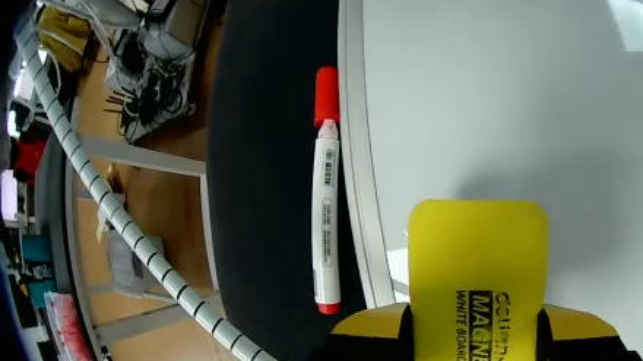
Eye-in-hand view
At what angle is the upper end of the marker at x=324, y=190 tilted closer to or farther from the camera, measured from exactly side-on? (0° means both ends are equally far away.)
5 degrees farther
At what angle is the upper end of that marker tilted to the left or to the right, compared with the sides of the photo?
0 degrees
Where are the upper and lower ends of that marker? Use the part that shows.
x=333, y=66 and x=331, y=313
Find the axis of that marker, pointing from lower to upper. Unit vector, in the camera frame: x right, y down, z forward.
(0.02, -0.99, 0.11)
